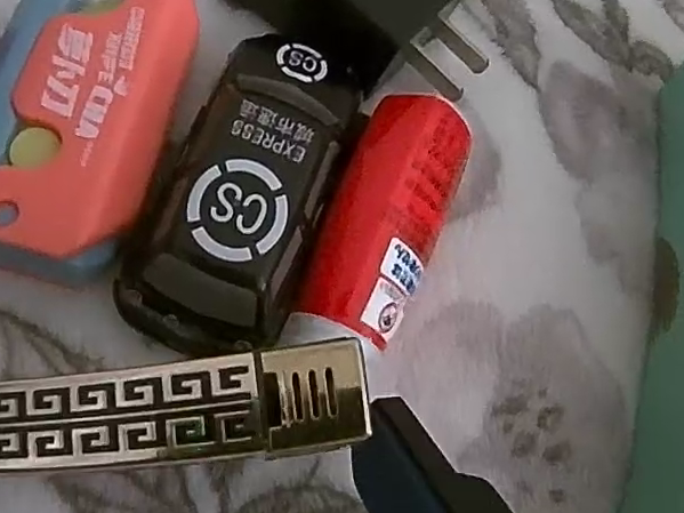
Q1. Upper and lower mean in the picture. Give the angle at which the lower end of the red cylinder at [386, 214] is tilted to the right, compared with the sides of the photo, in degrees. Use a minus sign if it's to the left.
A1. -21

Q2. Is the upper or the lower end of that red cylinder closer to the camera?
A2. the lower end

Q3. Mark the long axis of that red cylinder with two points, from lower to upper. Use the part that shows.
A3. [335, 333] and [430, 93]

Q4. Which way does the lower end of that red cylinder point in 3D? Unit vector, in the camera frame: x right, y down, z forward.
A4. (-0.38, 0.87, -0.33)

